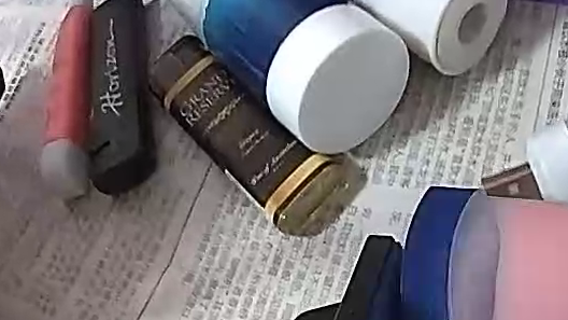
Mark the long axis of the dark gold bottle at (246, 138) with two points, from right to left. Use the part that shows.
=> (333, 221) and (162, 53)
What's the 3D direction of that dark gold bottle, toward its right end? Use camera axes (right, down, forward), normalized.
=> [0.59, 0.54, -0.60]
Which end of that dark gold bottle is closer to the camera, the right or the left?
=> The right end
